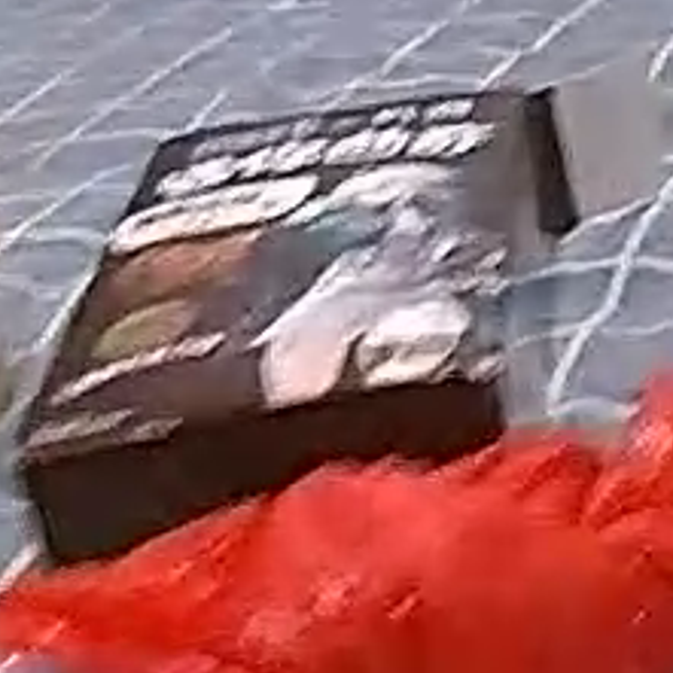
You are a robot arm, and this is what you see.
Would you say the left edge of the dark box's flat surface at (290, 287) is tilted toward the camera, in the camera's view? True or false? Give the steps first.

Normal (right, down, forward): [-0.19, -0.88, -0.43]
Result: False

